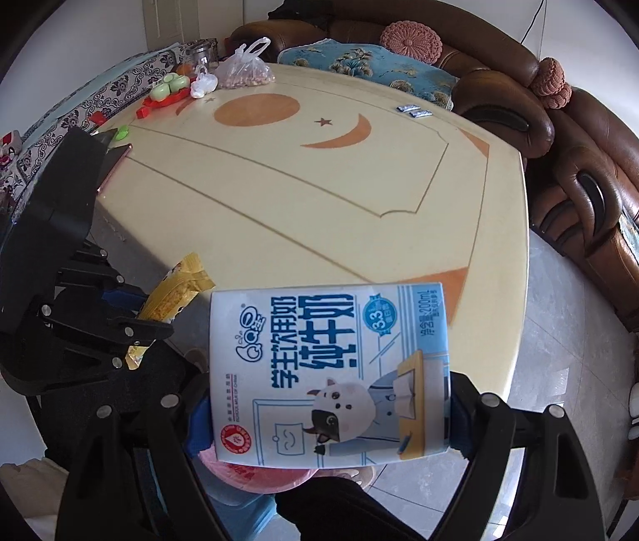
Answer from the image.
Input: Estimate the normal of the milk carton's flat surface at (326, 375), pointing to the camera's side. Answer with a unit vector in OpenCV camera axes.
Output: [-0.02, -0.32, -0.95]
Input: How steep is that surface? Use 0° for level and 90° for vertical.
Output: 11°.
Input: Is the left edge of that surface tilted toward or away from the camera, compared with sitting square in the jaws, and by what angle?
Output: Toward the camera by 1°.
